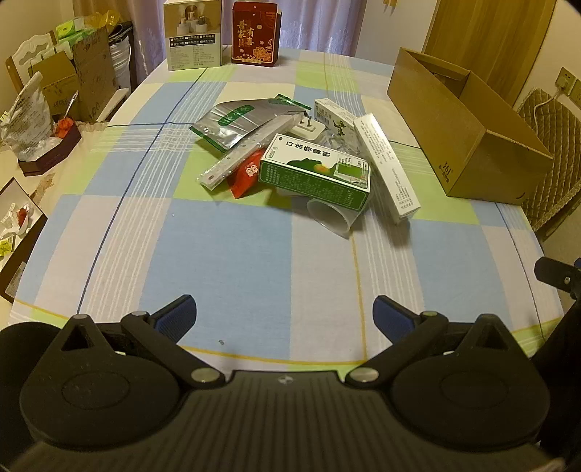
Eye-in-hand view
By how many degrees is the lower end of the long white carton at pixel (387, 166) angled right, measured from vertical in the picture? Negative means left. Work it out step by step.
Ends: lower (411, 217); upper (360, 116)
Result: 27
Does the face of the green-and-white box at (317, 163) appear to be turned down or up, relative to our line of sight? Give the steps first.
Normal (right, down, forward): [0.16, -0.58, -0.80]
Result: Up.
